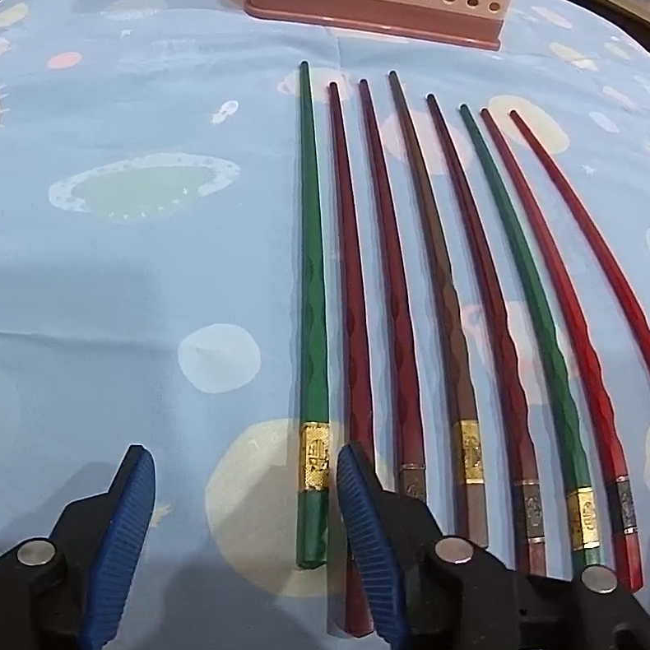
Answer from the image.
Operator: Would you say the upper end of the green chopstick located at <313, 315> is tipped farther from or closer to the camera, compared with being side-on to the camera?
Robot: farther from the camera
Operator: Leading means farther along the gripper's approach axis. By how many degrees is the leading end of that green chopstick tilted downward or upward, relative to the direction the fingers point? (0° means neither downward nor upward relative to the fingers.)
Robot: 42 degrees upward
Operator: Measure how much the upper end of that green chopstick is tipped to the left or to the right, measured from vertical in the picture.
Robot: 1 degree to the left
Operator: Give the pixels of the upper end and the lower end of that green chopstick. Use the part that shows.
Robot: <303, 62> and <311, 568>
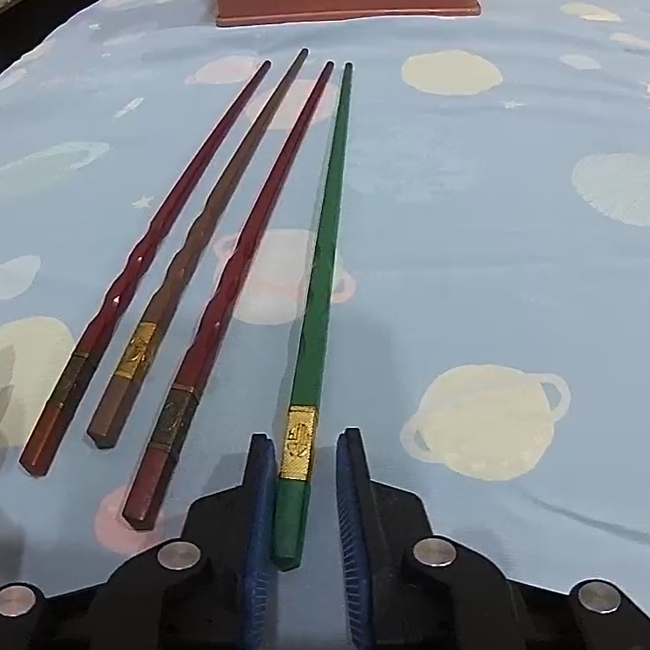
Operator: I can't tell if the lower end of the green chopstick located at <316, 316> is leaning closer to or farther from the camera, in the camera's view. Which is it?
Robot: closer to the camera
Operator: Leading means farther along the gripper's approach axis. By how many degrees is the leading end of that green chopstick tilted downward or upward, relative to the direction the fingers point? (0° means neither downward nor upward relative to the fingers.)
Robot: 36 degrees upward
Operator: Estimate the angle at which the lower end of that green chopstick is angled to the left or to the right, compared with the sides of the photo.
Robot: 7 degrees to the left
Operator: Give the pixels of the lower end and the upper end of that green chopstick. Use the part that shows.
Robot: <282, 570> and <348, 62>
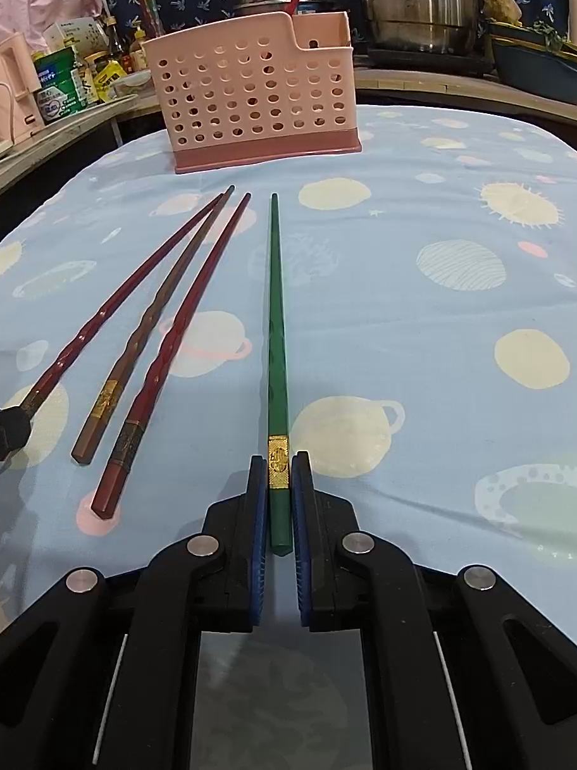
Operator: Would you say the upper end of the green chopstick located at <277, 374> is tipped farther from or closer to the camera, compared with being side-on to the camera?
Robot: farther from the camera
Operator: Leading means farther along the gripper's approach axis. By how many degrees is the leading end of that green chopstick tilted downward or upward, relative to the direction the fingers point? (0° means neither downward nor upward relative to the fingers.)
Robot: 33 degrees upward
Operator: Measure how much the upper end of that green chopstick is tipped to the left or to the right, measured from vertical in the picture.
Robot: 1 degree to the left
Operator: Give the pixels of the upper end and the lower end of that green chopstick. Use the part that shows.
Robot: <274, 193> and <280, 555>
